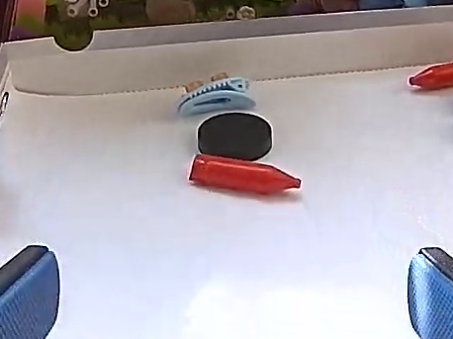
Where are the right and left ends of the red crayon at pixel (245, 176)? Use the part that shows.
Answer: (300, 184) and (190, 168)
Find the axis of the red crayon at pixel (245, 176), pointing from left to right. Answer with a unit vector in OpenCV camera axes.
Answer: x=0.97, y=0.14, z=-0.21
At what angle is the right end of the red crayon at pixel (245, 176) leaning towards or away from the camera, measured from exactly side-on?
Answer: 11 deg towards the camera
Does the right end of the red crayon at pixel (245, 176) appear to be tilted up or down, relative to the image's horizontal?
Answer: down
